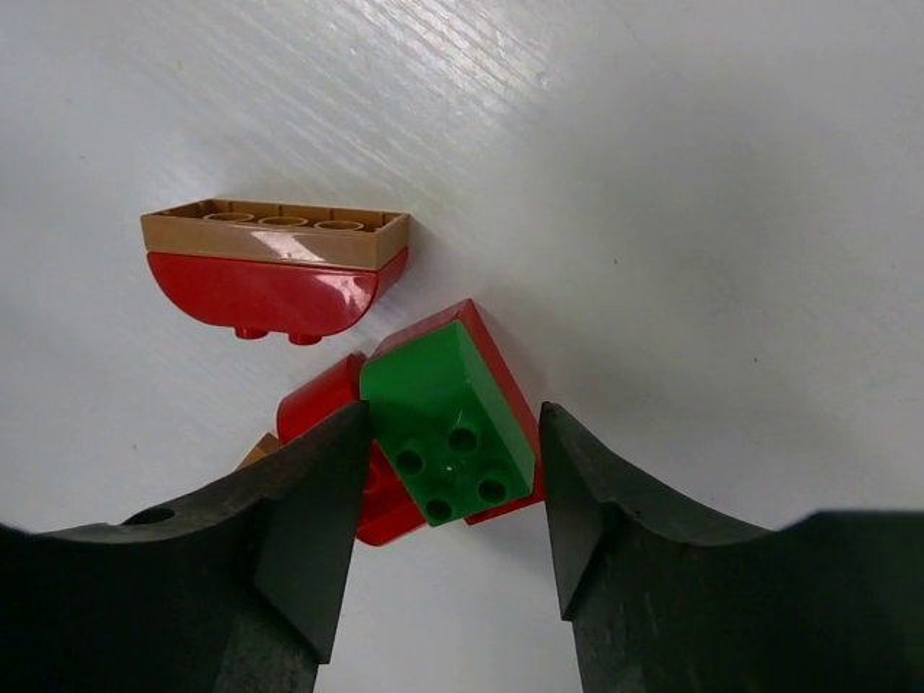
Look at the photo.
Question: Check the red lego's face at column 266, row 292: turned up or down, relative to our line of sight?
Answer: Down.

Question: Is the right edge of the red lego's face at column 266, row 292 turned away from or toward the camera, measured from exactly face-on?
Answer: Toward the camera.

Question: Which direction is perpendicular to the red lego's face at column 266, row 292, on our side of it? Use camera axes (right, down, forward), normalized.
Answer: (-0.15, 0.41, -0.90)

